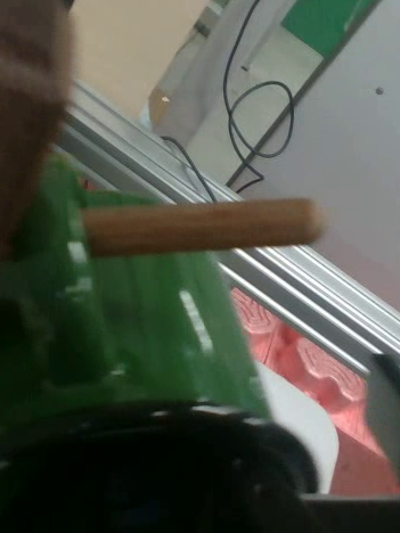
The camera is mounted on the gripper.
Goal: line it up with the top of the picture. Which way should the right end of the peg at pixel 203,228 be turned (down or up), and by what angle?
Turn it down by 3 degrees

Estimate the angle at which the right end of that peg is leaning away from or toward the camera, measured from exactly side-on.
Away from the camera by 1 degree

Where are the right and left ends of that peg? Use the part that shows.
324,221 and 85,234

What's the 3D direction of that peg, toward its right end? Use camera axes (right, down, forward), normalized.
(1.00, -0.05, 0.01)

